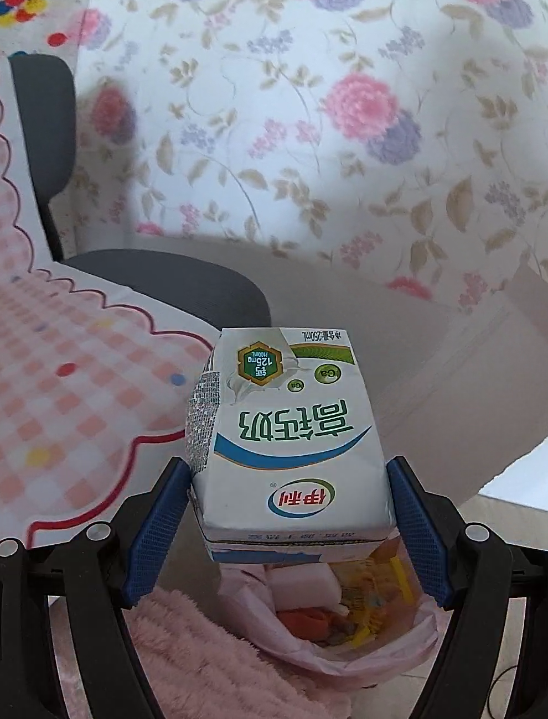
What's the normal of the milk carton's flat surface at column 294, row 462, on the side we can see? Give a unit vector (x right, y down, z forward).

x=0.02, y=-0.81, z=-0.58

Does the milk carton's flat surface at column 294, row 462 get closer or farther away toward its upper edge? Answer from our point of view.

Farther away.

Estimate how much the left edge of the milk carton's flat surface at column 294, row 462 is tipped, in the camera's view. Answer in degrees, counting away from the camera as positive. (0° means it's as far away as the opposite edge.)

-4

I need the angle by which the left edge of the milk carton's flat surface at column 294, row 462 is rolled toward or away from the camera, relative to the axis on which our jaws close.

Toward by 1°.

